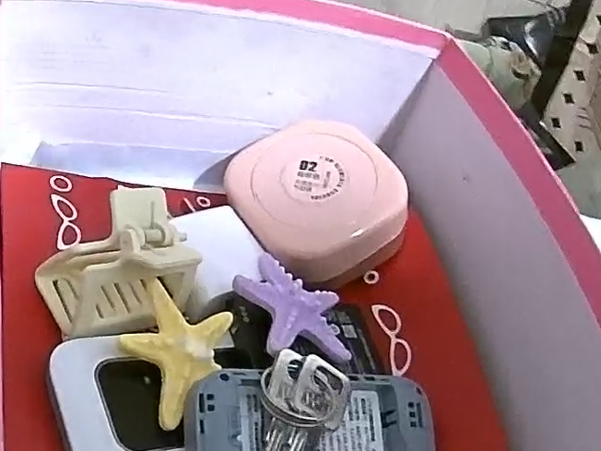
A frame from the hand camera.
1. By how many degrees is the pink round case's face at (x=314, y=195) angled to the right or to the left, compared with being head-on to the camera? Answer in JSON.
{"direction": "left", "degrees": 2}
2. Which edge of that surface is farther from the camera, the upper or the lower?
Upper
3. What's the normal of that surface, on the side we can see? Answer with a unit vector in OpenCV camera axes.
x=-0.04, y=-0.56, z=-0.83
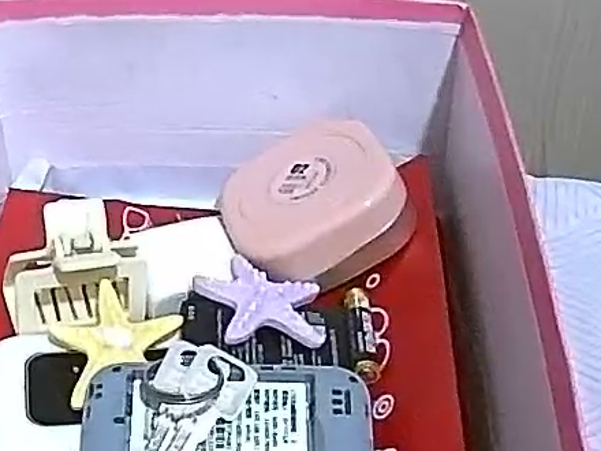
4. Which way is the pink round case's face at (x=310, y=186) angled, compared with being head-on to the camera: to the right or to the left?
Left
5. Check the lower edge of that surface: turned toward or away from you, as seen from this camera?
Toward
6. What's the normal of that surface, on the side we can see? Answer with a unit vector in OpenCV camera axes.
x=-0.40, y=-0.68, z=-0.62
